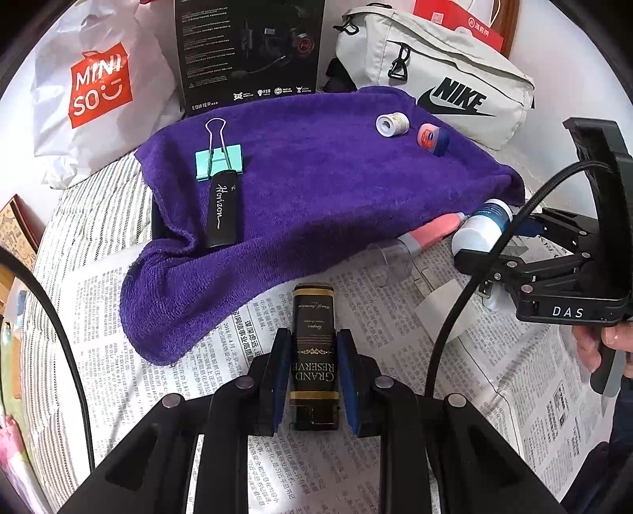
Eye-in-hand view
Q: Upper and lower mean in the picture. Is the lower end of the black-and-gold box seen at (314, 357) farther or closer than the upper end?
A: Closer
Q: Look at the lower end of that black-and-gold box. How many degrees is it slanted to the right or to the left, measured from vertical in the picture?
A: 0°
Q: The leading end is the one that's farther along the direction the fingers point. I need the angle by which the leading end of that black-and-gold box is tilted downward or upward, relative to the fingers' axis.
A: Up by 44°
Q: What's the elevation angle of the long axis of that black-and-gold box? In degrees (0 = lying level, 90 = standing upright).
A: 0°
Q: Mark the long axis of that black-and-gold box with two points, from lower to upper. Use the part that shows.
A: (315, 430) and (314, 284)
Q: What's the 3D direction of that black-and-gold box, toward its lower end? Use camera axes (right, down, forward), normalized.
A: [0.01, 0.82, -0.57]
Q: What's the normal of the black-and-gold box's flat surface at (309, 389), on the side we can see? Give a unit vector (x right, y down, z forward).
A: [0.08, -0.55, -0.83]
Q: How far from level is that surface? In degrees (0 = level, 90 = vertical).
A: 2°
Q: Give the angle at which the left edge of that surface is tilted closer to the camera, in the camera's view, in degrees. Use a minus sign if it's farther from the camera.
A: 3
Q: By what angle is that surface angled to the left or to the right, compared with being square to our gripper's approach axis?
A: Right by 4°
